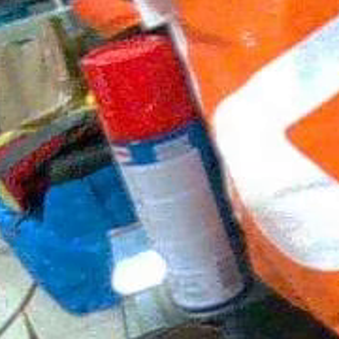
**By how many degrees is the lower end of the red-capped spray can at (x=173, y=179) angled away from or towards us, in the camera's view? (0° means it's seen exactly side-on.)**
23 degrees away

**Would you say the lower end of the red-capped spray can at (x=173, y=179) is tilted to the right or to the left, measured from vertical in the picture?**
right

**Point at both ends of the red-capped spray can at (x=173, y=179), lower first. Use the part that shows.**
(x=222, y=305) and (x=119, y=41)

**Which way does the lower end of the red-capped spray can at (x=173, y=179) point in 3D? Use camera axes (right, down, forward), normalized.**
[0.31, 0.87, 0.37]

